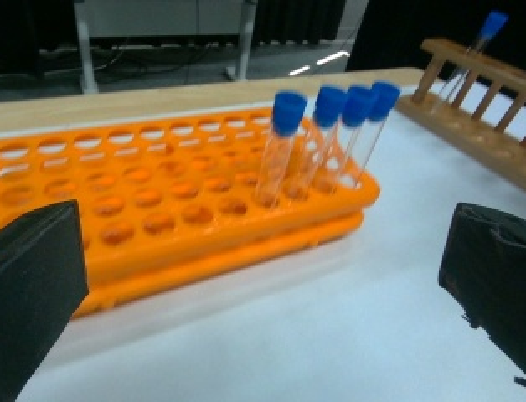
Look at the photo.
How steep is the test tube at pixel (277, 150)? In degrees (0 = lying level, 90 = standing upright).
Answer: 87°
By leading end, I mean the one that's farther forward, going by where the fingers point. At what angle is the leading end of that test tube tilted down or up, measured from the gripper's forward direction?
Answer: 62° down
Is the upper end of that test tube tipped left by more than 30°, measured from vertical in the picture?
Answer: no
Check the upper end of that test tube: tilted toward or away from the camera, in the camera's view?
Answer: toward the camera
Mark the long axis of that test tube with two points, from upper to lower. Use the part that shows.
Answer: (292, 92) and (263, 206)
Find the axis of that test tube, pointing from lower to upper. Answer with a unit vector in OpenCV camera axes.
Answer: x=0.17, y=-0.69, z=-0.70
